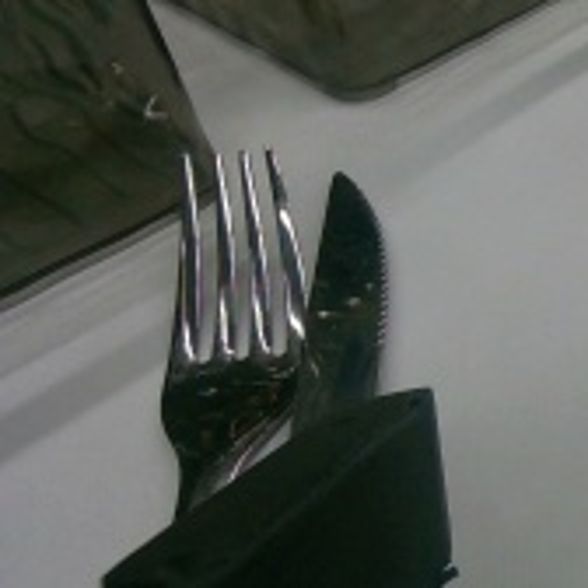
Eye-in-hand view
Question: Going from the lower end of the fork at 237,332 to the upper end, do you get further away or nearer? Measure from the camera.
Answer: further away

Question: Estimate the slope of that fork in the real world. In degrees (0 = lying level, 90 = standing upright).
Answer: 0 deg

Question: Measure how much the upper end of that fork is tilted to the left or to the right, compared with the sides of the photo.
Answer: 11 deg right

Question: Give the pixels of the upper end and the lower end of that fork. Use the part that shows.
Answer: 272,152 and 203,517

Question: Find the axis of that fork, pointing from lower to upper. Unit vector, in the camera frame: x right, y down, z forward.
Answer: x=0.11, y=-0.74, z=0.67

